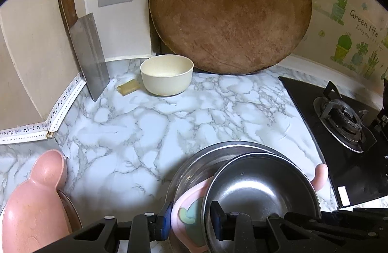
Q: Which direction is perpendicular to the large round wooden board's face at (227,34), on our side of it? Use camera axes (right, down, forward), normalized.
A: [0.13, 0.75, -0.65]
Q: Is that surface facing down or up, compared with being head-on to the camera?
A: down
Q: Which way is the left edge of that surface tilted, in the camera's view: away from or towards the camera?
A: towards
